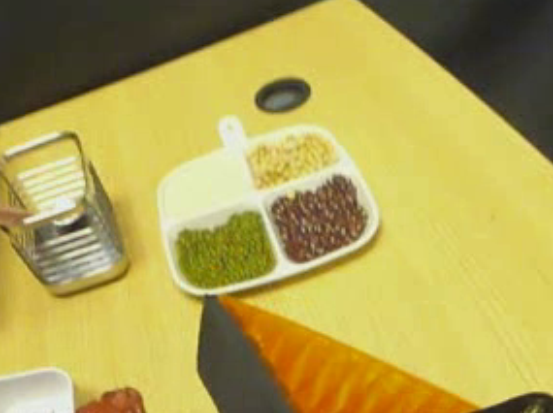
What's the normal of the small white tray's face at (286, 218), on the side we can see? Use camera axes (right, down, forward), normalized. (-0.20, -0.61, -0.77)
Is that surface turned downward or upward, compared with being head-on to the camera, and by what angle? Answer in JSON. {"direction": "up", "degrees": 37}
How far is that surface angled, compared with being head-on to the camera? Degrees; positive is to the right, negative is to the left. -13
